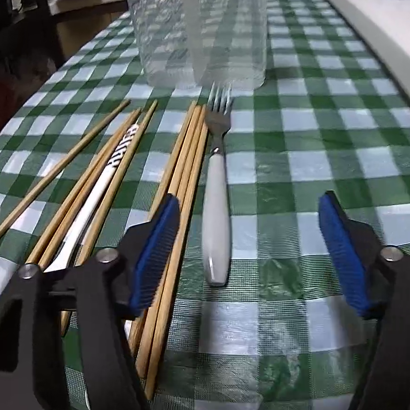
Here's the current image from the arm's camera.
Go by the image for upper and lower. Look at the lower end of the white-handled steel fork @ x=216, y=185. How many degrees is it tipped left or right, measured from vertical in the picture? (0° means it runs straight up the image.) 1 degree left
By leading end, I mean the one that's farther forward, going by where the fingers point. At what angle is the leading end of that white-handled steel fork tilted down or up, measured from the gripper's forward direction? 23 degrees up
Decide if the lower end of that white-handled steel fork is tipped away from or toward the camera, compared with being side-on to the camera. Toward
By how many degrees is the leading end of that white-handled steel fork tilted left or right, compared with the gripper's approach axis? 4 degrees left
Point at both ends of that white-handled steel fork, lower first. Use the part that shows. x=216, y=285 and x=219, y=85
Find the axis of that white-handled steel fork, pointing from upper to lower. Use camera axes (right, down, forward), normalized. (-0.04, 0.80, -0.59)
